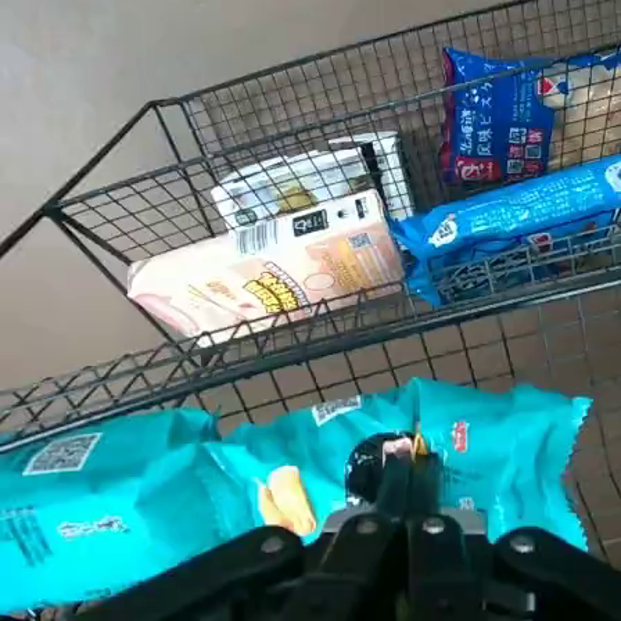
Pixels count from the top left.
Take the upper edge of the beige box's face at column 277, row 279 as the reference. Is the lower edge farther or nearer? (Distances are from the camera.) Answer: farther
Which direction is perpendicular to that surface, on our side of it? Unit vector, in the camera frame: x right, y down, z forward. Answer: x=0.08, y=0.81, z=-0.58
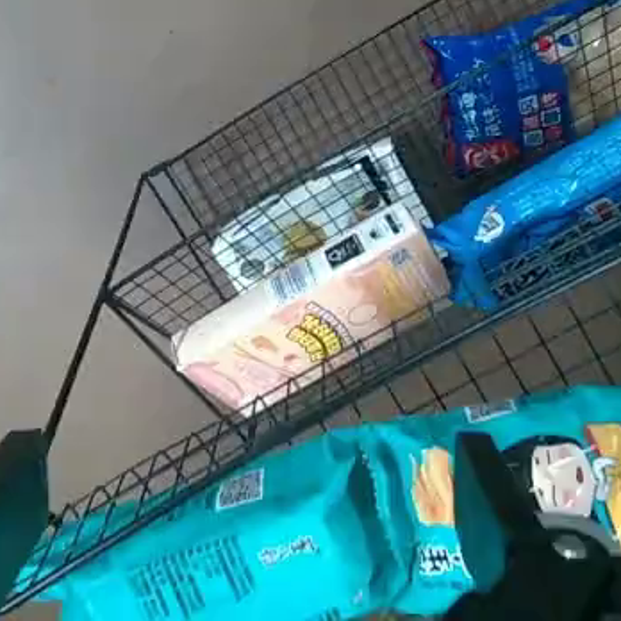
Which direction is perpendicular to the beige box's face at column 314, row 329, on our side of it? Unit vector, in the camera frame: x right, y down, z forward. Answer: x=0.27, y=0.72, z=-0.64
